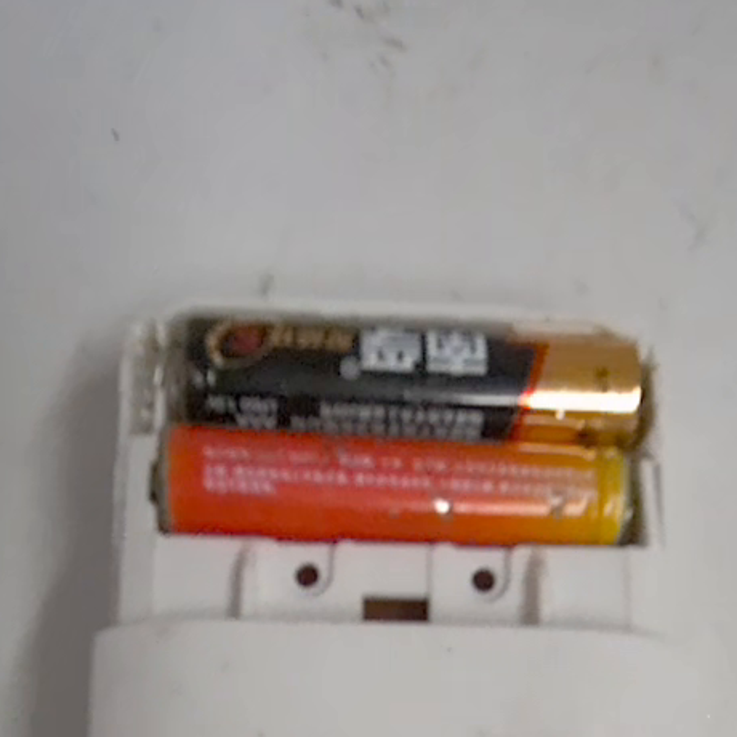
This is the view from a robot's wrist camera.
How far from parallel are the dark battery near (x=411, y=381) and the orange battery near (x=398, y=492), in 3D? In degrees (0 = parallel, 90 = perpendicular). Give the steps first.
Ends: right (x=648, y=391); left (x=175, y=372)
Axis, left to right (right, down, forward): x=1.00, y=0.03, z=-0.07
Other ends: right (x=632, y=506); left (x=163, y=478)
Other axis, left to right: x=1.00, y=0.05, z=-0.04
Result: 2 deg

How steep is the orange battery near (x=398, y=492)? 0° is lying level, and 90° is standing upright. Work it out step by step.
Ends: left (x=163, y=478); right (x=632, y=506)
Axis, right to left (right, down, forward): x=-1.00, y=-0.05, z=0.04
Up: x=-0.16, y=-0.43, z=-0.89
Result: 8 deg

